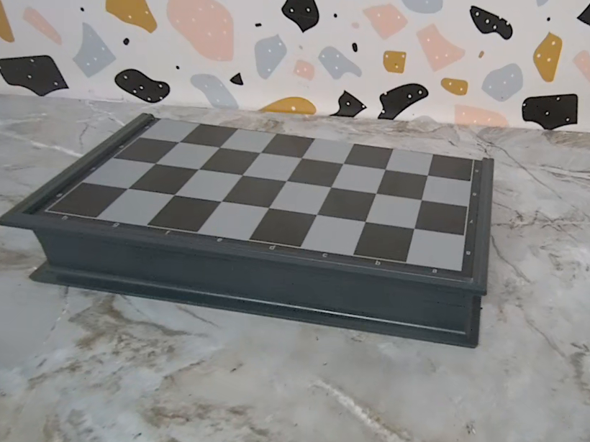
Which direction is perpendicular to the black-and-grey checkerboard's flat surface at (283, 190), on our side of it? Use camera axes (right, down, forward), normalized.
(-0.11, -0.81, -0.58)

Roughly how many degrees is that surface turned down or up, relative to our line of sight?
up by 58°

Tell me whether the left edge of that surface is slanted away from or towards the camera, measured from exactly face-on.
away from the camera

